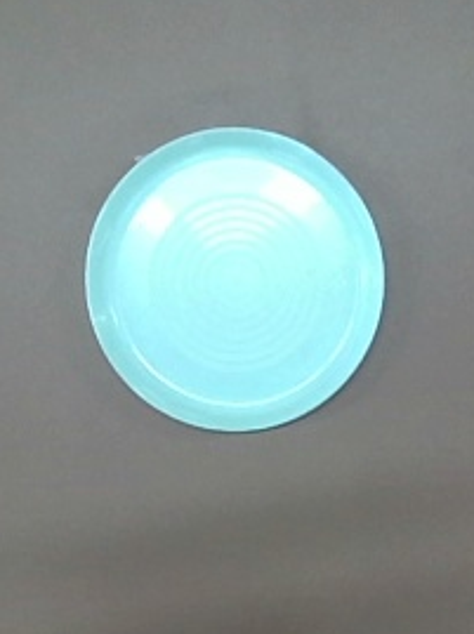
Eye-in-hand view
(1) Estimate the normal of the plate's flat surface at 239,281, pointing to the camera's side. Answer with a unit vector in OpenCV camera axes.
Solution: [-0.04, 0.00, -1.00]
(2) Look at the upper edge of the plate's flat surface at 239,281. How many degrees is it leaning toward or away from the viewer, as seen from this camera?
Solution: Away from the viewer by 2°.
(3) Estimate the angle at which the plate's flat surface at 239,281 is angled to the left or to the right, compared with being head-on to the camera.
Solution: To the left by 2°.
